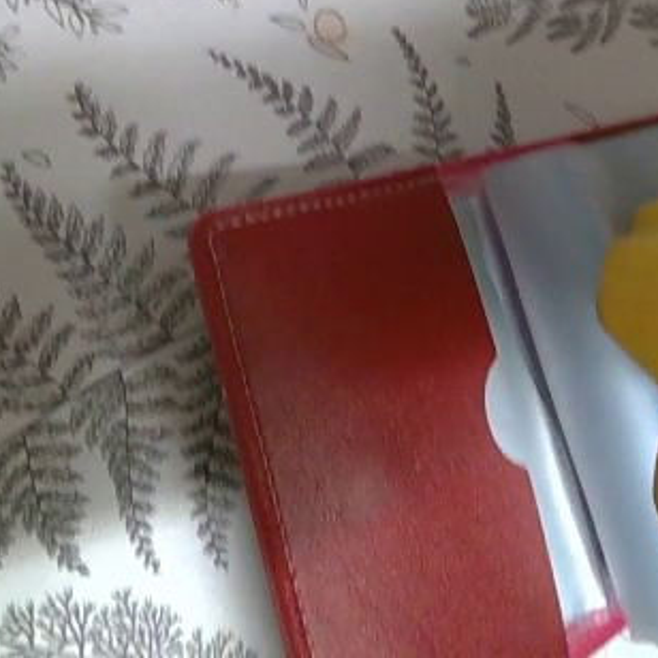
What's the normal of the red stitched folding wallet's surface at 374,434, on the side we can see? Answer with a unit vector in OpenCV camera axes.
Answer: [0.40, 0.03, -0.92]
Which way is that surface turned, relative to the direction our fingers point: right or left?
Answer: right
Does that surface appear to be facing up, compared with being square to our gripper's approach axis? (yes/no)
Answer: yes
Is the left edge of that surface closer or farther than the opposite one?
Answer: closer
